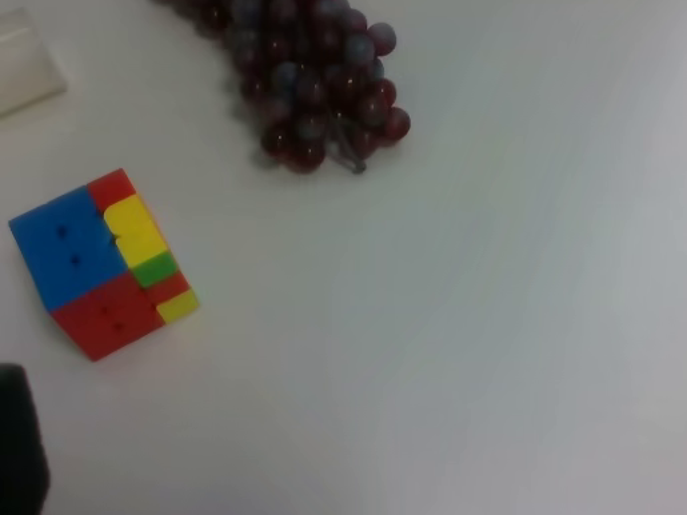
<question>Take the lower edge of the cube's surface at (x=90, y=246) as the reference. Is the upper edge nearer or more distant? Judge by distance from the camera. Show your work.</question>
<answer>Normal (right, down, forward): x=-0.03, y=-0.40, z=-0.92
Result: more distant</answer>
